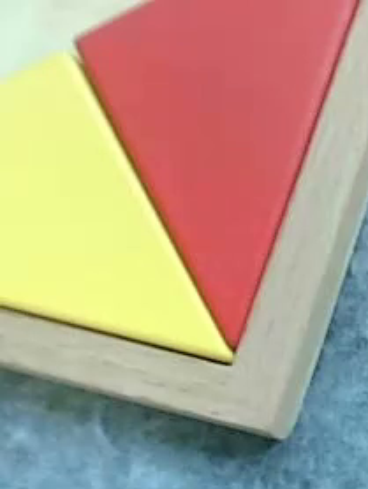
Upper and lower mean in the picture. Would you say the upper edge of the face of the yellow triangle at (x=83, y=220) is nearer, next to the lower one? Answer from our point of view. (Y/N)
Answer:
N
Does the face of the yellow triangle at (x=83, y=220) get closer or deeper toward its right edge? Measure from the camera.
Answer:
Closer.
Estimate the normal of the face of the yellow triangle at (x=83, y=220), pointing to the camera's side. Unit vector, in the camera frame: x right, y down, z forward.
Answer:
(-0.43, -0.36, -0.83)
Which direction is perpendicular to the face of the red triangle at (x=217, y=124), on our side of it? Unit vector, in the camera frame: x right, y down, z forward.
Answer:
(-0.42, -0.36, -0.83)
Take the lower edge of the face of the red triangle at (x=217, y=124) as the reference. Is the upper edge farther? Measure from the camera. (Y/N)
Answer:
Y
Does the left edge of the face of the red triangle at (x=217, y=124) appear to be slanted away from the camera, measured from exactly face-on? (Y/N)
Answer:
Y
